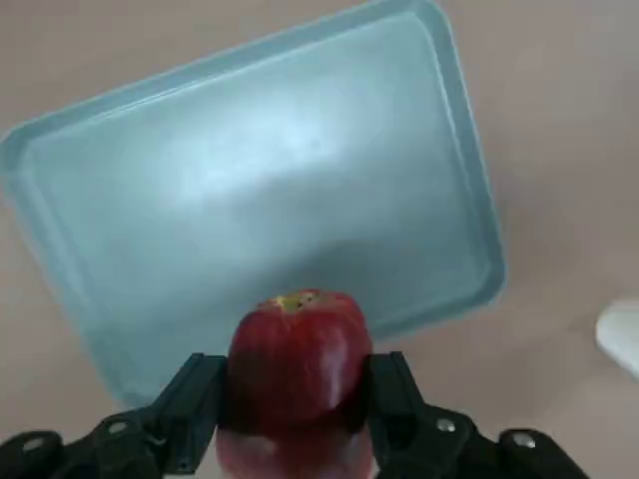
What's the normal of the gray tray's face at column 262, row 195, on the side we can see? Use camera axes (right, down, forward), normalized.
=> [0.04, 0.18, -0.98]
